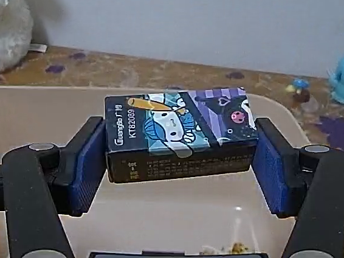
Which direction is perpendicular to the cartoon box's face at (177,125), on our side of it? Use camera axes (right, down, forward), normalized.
[0.02, -0.66, -0.75]

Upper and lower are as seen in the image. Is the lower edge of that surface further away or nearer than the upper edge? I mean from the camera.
Nearer.

